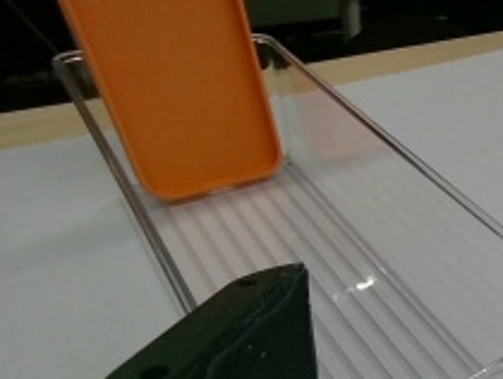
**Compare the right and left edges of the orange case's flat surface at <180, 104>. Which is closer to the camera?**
Left.

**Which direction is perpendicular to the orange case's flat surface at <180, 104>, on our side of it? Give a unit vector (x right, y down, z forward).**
(0.26, 0.20, -0.94)

